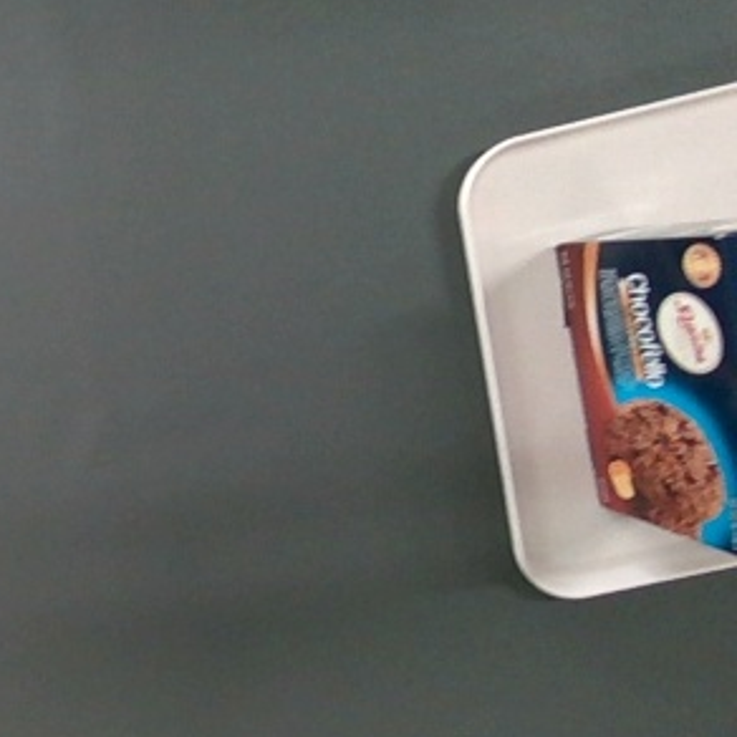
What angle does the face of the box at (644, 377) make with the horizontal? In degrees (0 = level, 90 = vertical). 89 deg
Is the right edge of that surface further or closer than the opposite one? closer
